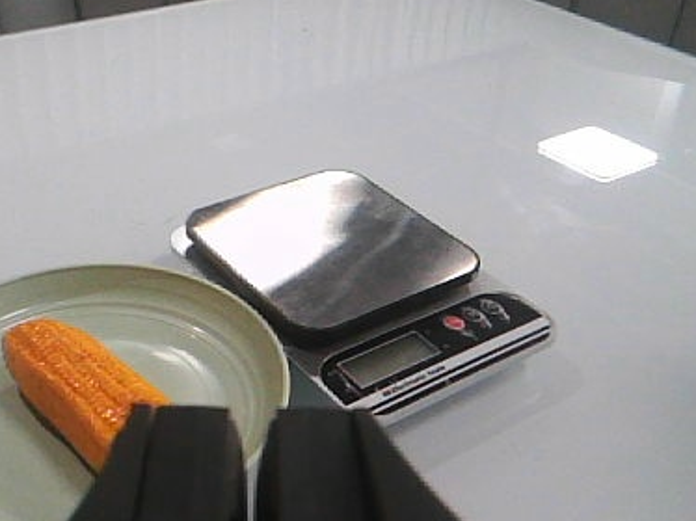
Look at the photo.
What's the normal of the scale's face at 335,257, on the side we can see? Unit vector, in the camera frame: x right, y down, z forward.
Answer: x=0.10, y=-0.82, z=-0.56
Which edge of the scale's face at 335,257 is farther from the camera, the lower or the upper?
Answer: the upper edge
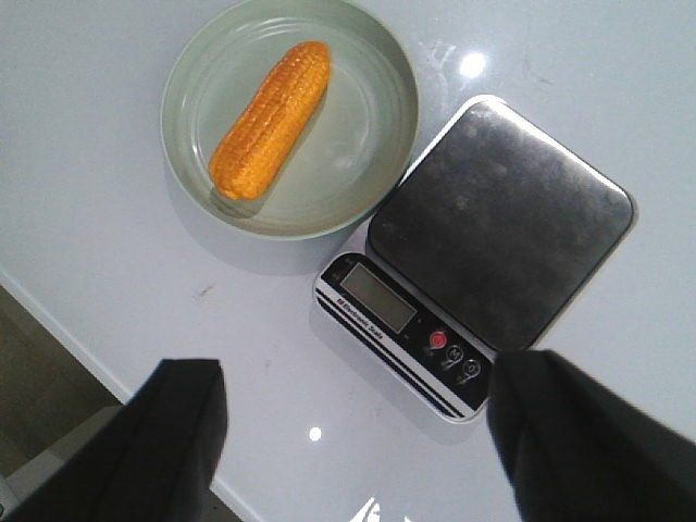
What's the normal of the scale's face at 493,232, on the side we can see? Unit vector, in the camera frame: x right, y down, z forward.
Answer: x=-0.07, y=-0.14, z=-0.99
